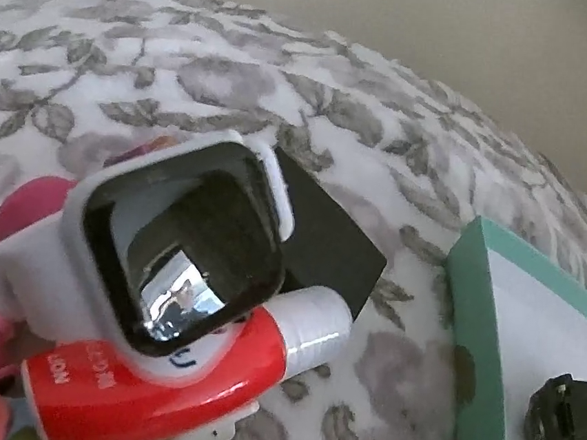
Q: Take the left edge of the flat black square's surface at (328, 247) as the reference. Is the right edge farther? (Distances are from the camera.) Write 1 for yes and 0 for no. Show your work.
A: Normal (right, down, forward): x=0.56, y=-0.53, z=-0.64
Result: 1
